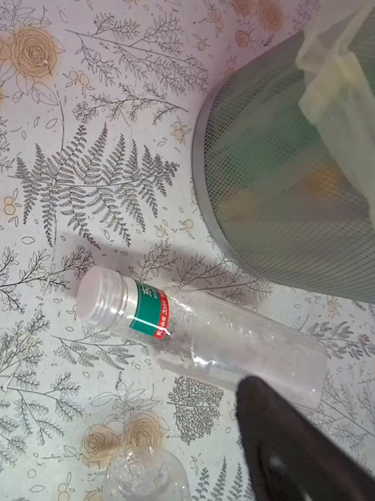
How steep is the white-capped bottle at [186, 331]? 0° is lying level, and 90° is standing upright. 8°
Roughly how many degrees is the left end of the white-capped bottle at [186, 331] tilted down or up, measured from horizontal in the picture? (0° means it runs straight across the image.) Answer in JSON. {"direction": "up", "degrees": 22}
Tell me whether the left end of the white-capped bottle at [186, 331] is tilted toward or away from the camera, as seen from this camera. toward
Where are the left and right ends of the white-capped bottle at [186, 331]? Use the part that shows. [79, 288] and [323, 387]
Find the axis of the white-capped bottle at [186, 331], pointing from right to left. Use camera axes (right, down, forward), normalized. (-0.81, -0.33, -0.49)
